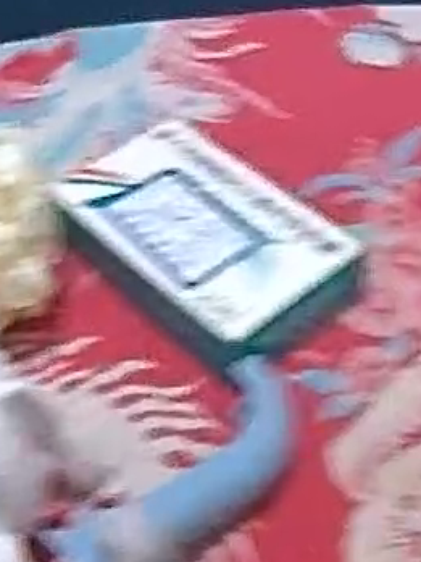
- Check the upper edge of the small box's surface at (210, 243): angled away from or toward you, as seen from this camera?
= away
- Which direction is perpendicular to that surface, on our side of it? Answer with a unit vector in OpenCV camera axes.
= x=-0.09, y=-0.73, z=-0.68
